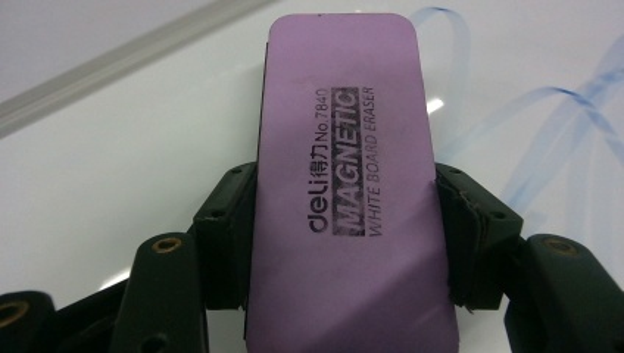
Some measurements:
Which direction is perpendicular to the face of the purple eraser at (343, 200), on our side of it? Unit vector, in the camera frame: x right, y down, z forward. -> [-0.02, -0.33, -0.95]
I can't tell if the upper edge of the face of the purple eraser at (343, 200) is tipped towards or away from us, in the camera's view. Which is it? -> Away
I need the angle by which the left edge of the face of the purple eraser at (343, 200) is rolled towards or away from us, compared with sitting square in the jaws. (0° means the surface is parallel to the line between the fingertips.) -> 1 deg away
